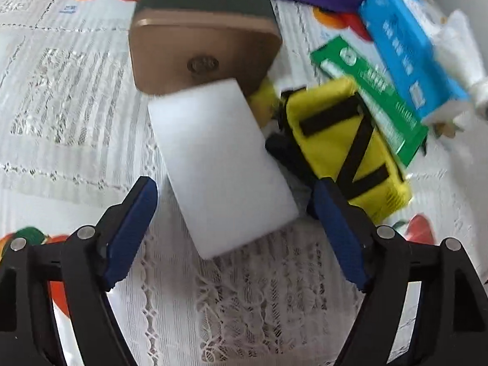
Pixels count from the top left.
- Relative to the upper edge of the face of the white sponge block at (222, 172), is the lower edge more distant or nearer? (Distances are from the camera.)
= Nearer.
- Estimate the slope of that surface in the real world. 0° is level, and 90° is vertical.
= 5°.
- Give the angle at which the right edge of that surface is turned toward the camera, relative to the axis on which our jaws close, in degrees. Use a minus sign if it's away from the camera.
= -9
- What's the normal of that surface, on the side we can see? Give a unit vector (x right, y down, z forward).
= (0.21, -0.16, -0.96)
